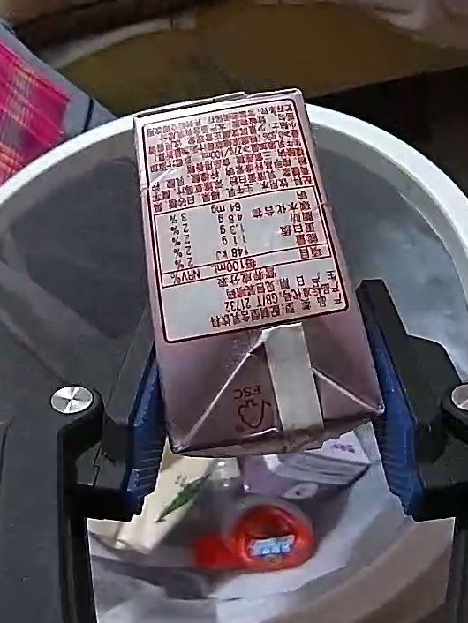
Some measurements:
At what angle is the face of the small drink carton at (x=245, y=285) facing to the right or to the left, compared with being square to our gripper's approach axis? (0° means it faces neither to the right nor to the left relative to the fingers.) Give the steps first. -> Normal (right, down, forward): x=-0.08, y=-0.24, z=-0.97
Fingers: x=0.05, y=-0.51, z=0.86
Result: 2° left
